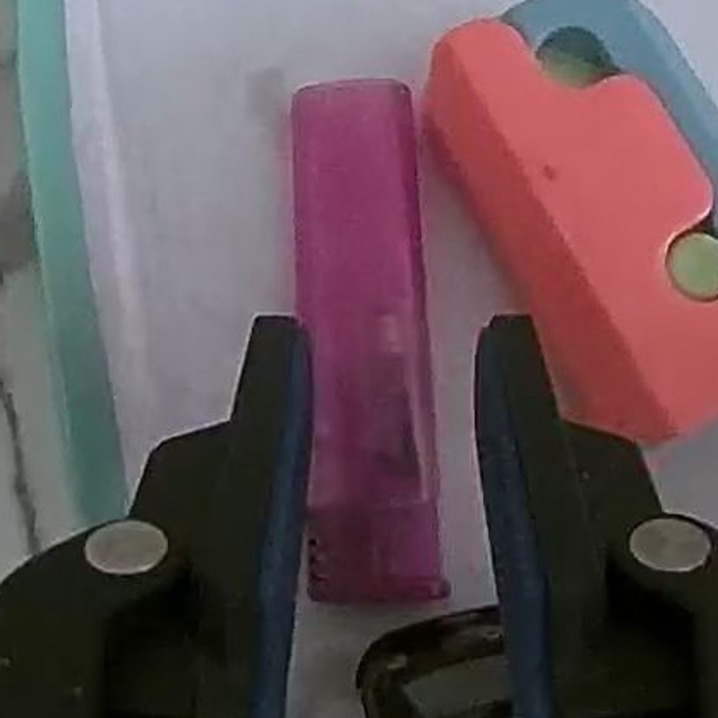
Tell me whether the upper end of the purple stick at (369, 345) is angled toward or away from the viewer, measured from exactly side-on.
away
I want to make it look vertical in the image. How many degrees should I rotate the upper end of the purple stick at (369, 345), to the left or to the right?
turn it 6 degrees right
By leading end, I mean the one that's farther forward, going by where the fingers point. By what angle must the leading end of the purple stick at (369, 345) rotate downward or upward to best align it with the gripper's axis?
turn it 51 degrees down
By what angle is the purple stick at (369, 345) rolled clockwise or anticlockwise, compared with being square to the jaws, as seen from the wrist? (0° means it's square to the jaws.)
7 degrees anticlockwise
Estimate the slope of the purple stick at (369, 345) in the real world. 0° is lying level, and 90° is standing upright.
0 degrees
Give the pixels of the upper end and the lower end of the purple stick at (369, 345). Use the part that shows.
(344, 79) and (395, 609)
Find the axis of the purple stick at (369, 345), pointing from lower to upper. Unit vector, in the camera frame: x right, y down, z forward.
[-0.09, -0.98, 0.15]
